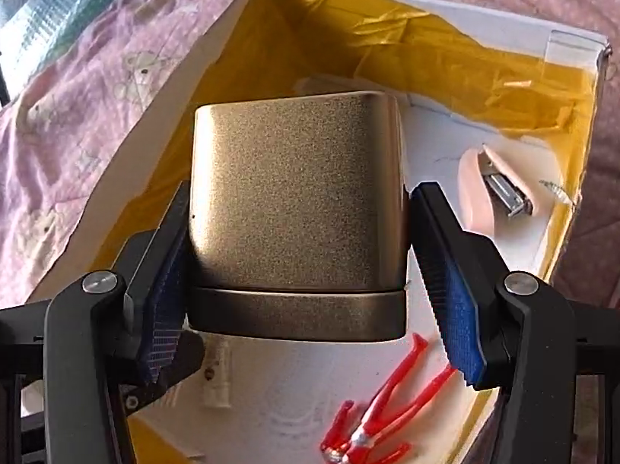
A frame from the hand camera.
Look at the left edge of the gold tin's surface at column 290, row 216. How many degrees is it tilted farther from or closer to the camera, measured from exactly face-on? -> farther from the camera by 18°
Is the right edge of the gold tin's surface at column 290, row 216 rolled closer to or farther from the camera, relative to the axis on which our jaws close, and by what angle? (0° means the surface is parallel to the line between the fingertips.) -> closer to the camera by 16°
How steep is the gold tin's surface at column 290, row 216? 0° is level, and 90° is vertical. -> 17°
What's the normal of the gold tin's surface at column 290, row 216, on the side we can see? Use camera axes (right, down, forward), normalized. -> (-0.26, 0.01, -0.96)
